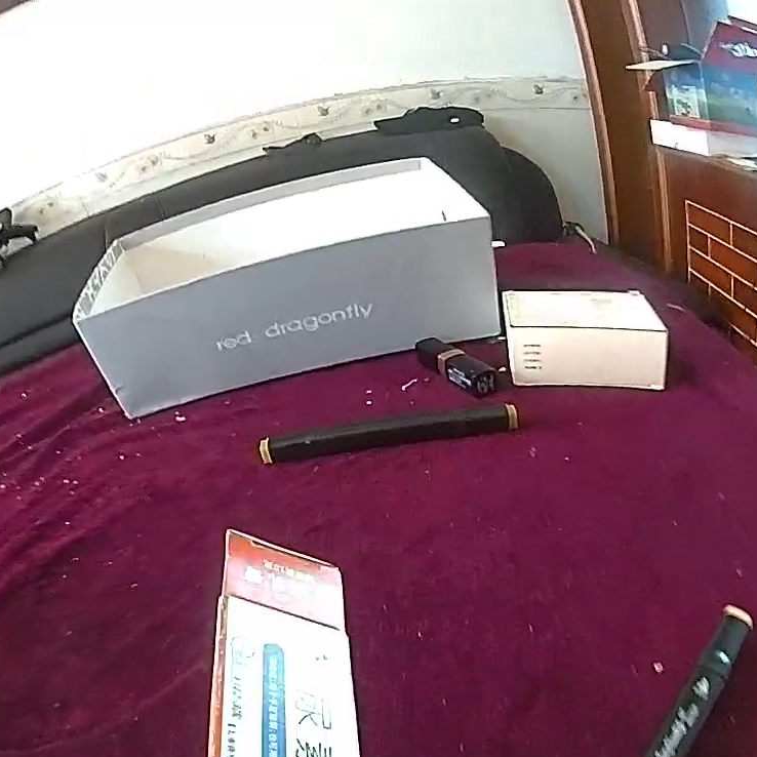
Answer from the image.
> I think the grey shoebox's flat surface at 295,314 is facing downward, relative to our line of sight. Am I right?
yes
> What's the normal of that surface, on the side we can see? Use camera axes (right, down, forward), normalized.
(0.14, 0.55, -0.82)
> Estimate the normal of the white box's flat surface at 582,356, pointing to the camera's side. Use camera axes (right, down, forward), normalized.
(-0.13, 0.40, -0.91)
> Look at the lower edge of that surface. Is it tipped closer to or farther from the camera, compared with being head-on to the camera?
farther
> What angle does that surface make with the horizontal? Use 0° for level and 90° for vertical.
87°
